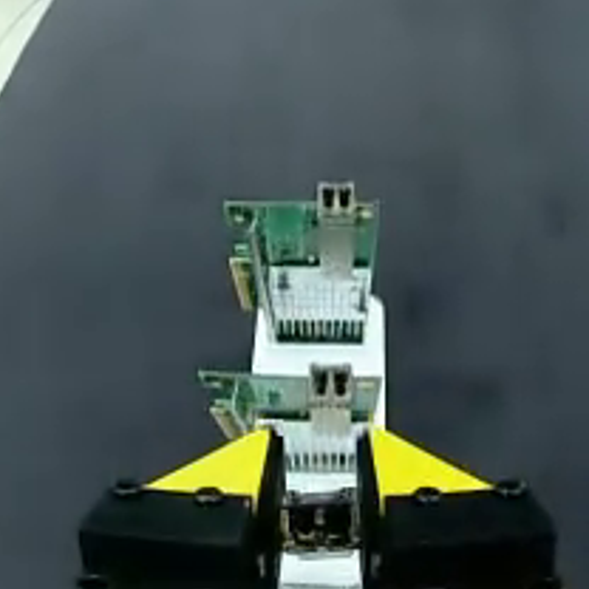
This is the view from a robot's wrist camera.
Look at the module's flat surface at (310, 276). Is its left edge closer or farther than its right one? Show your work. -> Normal (right, down, forward): x=-0.09, y=0.87, z=-0.49
Result: farther
